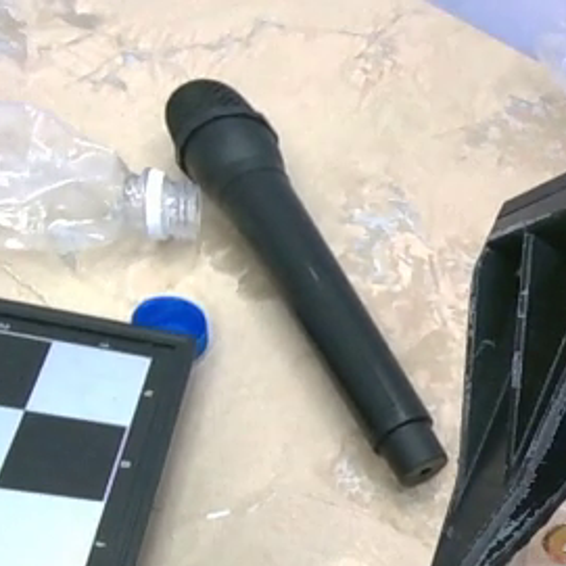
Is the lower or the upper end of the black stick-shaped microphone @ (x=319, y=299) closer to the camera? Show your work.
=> Ends: upper (x=185, y=83); lower (x=431, y=477)
Axis, lower to upper (right, down, forward): [-0.40, -0.72, 0.56]
Result: Lower.
